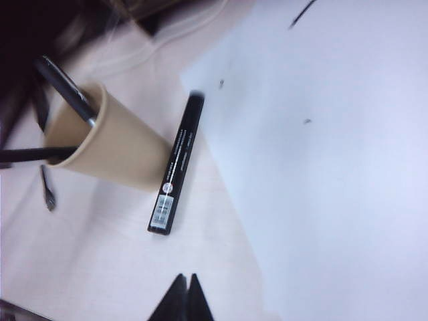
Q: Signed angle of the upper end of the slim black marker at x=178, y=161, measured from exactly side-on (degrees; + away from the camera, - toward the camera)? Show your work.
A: Ends: upper x=198, y=92; lower x=157, y=232
Axis, lower to upper (right, down, forward): x=0.22, y=-0.90, z=0.38
Result: 21
